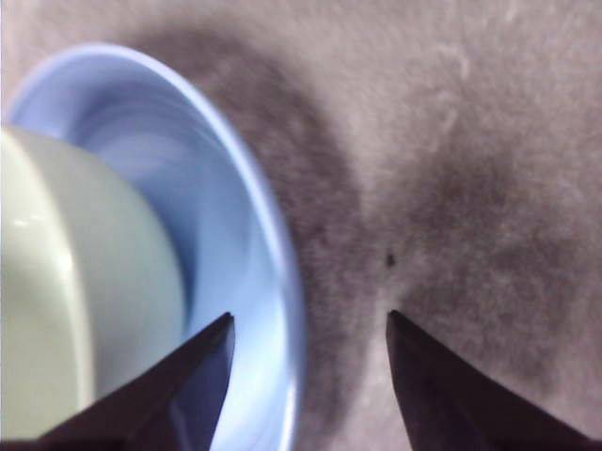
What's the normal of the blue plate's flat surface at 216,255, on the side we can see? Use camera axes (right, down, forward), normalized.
(-0.56, 0.14, -0.82)

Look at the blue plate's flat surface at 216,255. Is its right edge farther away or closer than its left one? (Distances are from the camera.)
closer

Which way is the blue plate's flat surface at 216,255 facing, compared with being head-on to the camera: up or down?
down

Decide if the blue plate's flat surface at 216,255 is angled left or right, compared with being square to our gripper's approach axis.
left

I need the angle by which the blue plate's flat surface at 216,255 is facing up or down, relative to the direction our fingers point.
up by 11°

